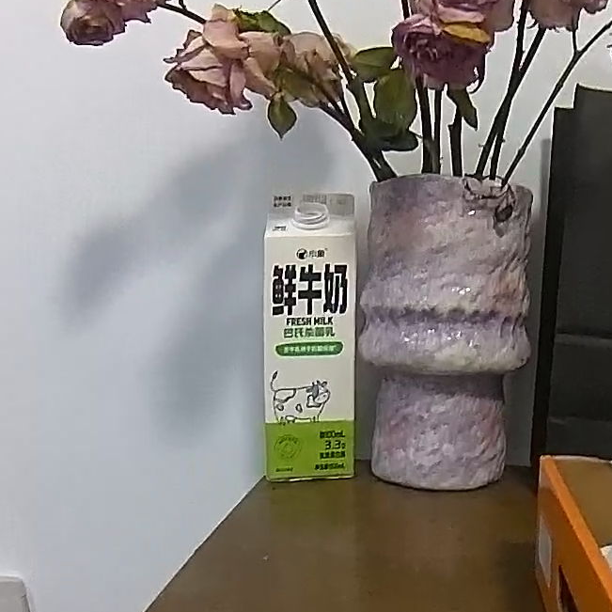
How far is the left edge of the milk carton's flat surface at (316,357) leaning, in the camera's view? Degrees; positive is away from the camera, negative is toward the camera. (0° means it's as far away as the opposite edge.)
-1
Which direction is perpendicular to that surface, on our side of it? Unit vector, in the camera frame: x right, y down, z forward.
(0.01, 0.03, -1.00)
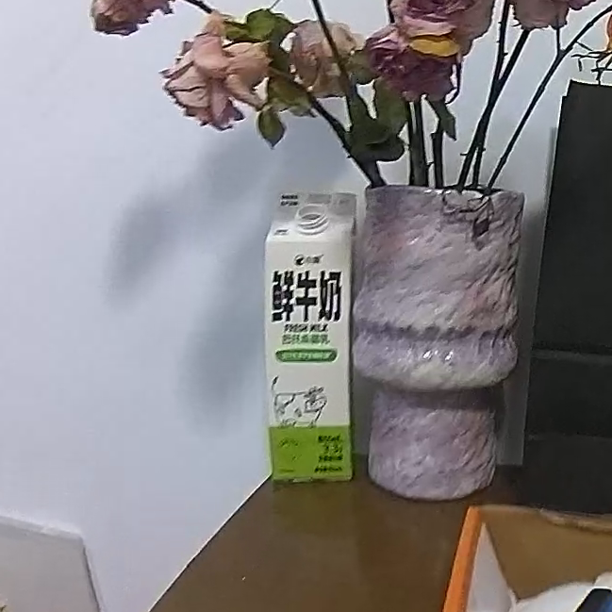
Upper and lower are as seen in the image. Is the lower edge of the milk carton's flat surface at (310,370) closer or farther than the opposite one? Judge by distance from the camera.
Farther
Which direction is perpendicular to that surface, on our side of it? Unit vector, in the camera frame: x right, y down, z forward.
(-0.15, 0.14, -0.98)
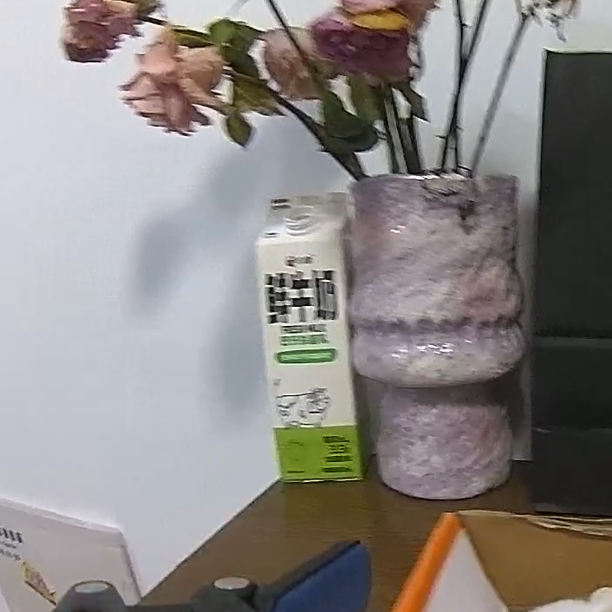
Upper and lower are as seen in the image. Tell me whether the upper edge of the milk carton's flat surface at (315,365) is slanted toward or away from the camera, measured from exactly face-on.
Toward the camera
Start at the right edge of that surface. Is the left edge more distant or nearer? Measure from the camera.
More distant
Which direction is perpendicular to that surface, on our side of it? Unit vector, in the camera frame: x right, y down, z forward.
(-0.26, 0.13, -0.96)
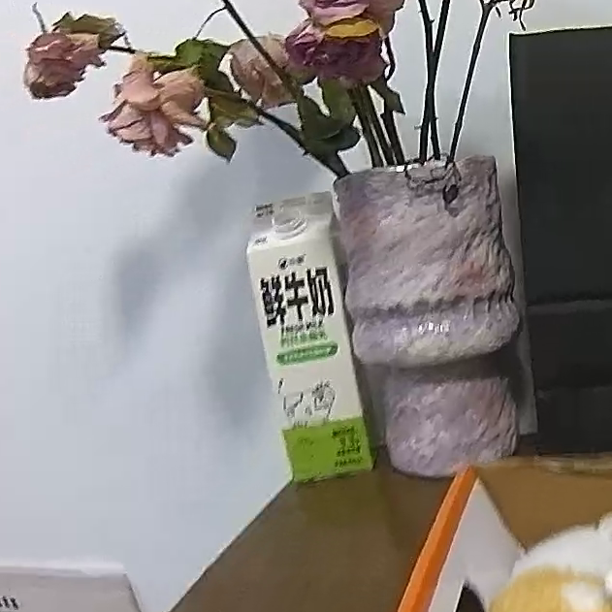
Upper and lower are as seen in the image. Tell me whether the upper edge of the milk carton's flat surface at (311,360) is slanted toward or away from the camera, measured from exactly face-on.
Toward the camera
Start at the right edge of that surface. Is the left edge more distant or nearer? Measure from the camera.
More distant
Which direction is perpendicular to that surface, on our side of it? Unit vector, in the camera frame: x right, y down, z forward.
(-0.20, 0.14, -0.97)
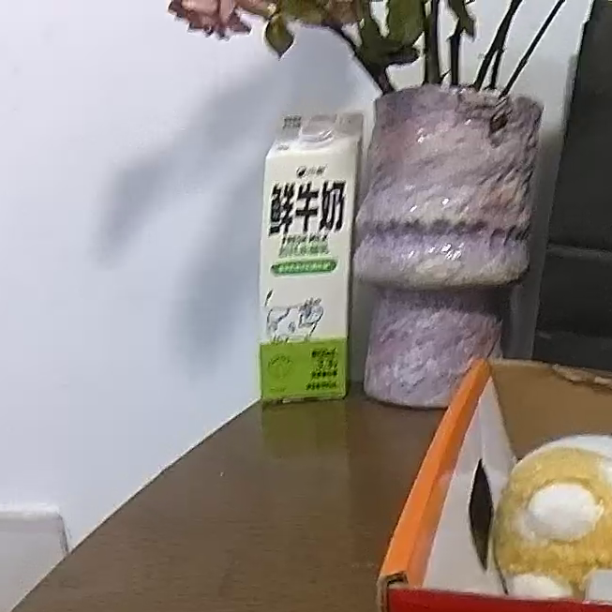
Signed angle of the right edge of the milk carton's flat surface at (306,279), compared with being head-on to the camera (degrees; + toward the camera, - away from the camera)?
8
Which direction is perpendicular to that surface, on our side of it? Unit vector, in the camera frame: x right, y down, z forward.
(-0.14, 0.11, -0.98)
